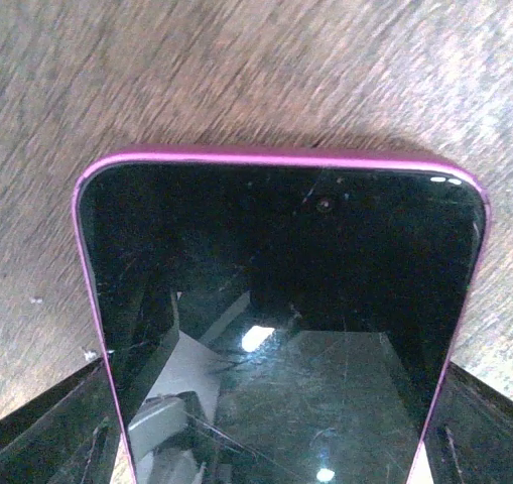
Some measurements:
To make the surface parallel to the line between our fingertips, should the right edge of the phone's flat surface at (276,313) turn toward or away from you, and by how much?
Turn it 2° away from me
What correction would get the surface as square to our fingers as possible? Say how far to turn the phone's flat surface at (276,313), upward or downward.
Turn it 1° up
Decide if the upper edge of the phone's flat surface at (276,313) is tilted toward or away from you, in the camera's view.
Toward
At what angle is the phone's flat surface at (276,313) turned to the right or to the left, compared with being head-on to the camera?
1° left
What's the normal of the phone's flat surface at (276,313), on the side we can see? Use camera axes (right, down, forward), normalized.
[-0.06, 0.45, -0.89]
